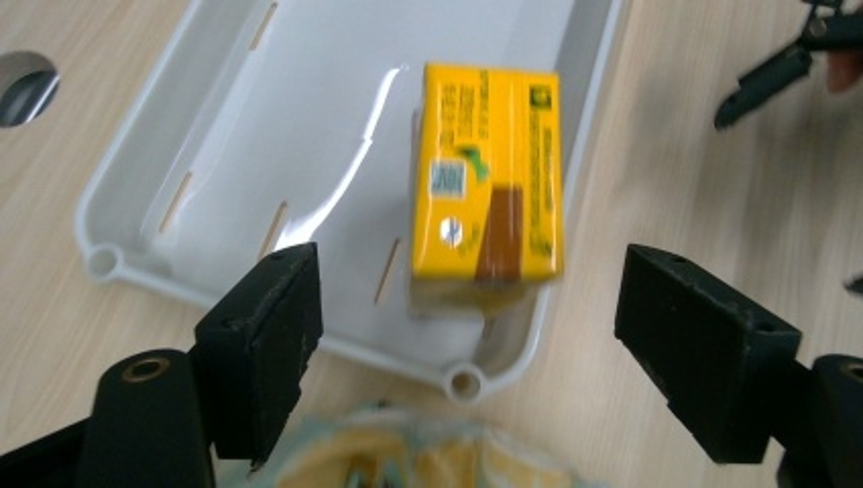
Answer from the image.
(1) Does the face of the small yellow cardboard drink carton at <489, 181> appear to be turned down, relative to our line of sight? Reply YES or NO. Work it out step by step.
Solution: Normal (right, down, forward): x=0.04, y=-0.23, z=-0.97
Result: NO
